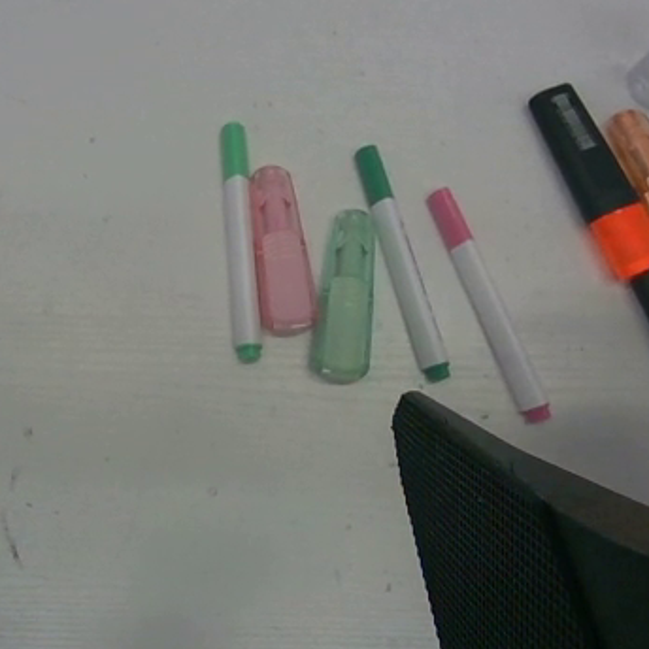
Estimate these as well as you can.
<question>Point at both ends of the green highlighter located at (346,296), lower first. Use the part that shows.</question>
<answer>(338,382) and (354,209)</answer>
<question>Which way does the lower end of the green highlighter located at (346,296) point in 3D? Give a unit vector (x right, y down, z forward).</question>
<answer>x=-0.10, y=0.96, z=-0.28</answer>
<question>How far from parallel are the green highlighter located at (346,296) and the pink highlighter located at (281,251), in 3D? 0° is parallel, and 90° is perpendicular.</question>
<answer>15 degrees</answer>
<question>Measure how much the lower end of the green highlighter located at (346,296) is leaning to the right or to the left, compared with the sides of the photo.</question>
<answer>to the left by 5 degrees</answer>
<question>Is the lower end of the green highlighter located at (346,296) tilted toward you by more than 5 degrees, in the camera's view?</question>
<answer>yes</answer>
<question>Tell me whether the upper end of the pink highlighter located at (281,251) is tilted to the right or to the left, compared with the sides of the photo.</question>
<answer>to the left</answer>
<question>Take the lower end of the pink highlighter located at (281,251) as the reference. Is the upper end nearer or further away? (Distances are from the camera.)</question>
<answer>further away</answer>
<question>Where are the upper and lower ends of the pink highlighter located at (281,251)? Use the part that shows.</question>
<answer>(267,166) and (294,334)</answer>
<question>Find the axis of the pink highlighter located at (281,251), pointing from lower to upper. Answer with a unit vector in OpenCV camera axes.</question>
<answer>x=-0.16, y=-0.95, z=0.26</answer>
